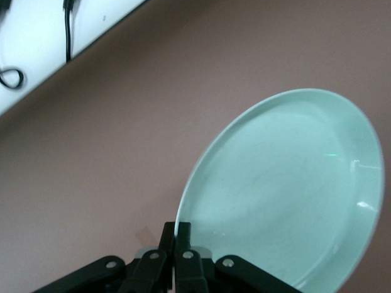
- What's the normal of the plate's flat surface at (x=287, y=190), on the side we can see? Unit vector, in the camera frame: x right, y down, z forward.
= (0.30, 0.20, -0.93)
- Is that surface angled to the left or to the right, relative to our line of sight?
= to the right
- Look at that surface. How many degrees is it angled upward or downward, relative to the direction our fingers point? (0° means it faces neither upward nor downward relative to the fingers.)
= downward by 7°
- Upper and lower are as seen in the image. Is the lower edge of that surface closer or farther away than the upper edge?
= farther away
